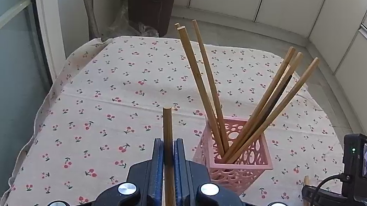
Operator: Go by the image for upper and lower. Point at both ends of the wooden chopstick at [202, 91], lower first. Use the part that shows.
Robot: [223, 156] and [180, 26]
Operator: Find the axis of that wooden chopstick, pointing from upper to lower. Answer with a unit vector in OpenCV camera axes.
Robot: [0.31, 0.76, 0.57]
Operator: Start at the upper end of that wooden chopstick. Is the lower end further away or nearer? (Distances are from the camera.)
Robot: Further away.
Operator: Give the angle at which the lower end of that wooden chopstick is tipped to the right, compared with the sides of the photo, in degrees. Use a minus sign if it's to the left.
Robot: 18
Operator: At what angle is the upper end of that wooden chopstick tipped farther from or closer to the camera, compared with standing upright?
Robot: 0 degrees.
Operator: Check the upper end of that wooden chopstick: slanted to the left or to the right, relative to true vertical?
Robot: To the left.
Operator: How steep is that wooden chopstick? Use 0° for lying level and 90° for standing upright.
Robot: 61 degrees.
